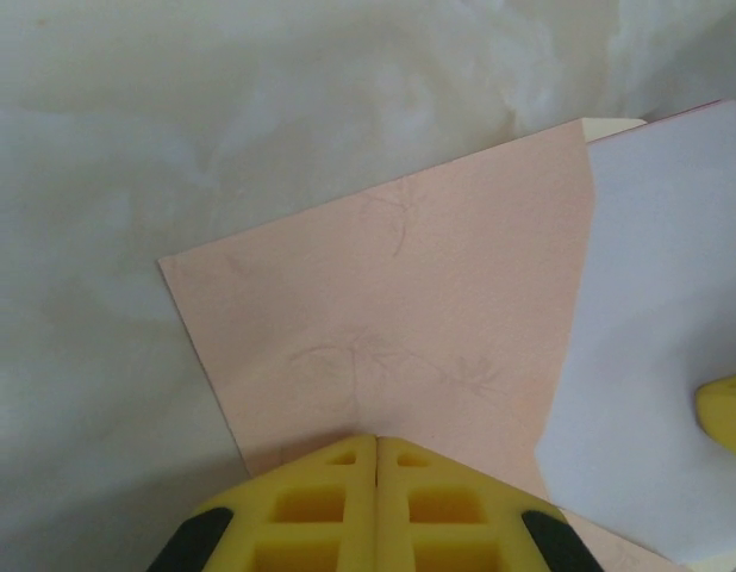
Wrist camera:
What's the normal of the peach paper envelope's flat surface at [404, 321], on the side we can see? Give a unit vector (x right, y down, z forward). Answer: x=0.45, y=-0.01, z=-0.89
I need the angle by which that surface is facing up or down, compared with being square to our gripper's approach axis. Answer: up by 26 degrees
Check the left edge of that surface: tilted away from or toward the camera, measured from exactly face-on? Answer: toward
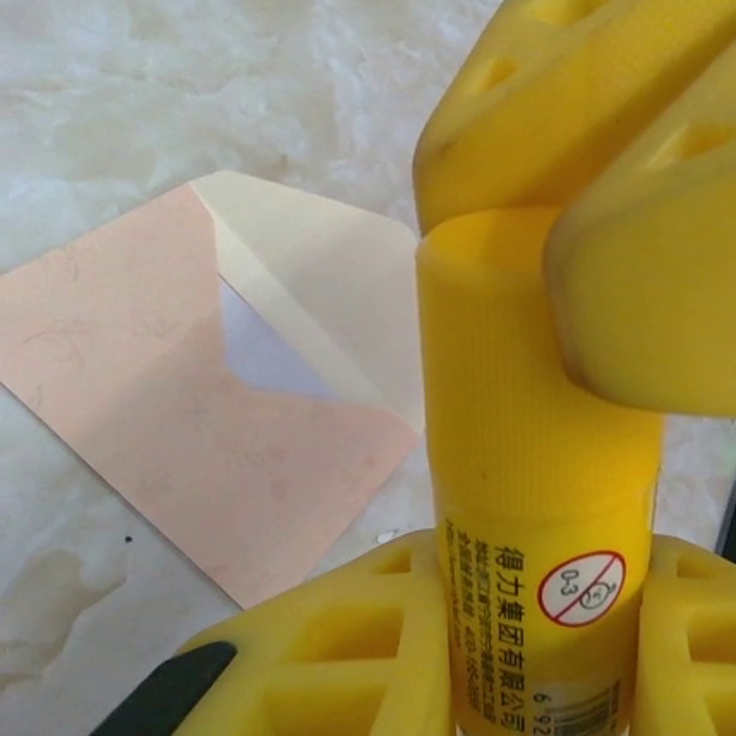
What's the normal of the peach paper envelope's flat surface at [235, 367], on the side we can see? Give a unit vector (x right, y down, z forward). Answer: x=0.46, y=-0.32, z=-0.83
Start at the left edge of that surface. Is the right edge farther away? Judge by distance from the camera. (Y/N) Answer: Y
